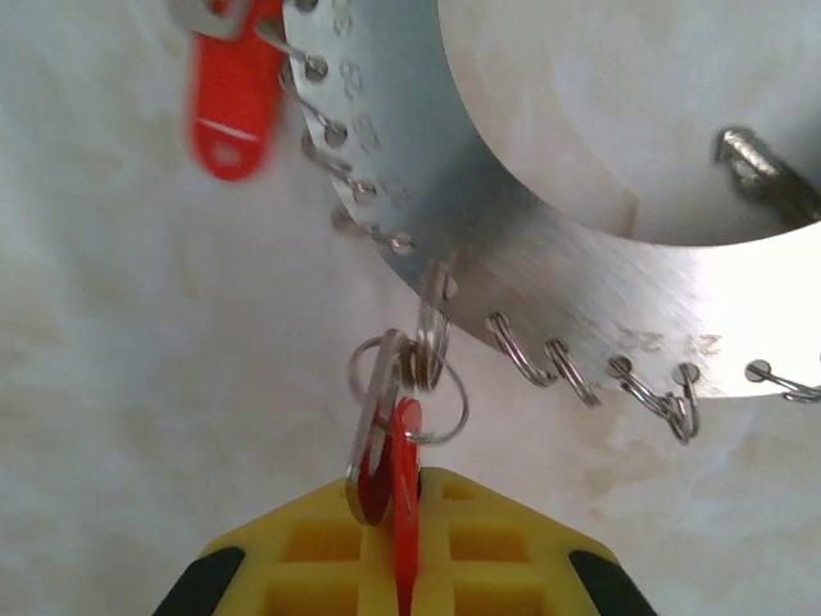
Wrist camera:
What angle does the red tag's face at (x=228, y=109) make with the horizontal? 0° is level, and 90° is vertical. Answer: 3°.
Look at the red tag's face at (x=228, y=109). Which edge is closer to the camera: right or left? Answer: Right.
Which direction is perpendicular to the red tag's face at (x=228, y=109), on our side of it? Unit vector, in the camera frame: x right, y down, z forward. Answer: x=-0.18, y=0.40, z=-0.90
